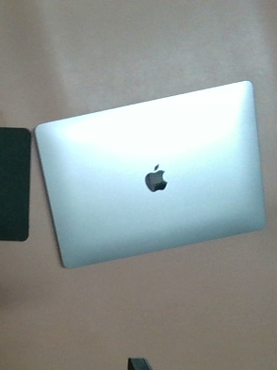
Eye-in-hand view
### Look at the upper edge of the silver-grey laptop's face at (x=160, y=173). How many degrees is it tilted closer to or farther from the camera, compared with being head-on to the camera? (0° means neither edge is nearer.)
closer by 3 degrees

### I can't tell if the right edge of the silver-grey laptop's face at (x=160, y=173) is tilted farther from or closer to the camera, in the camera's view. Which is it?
farther

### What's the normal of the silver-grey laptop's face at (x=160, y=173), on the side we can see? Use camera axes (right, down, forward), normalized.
[0.25, 0.07, -0.97]

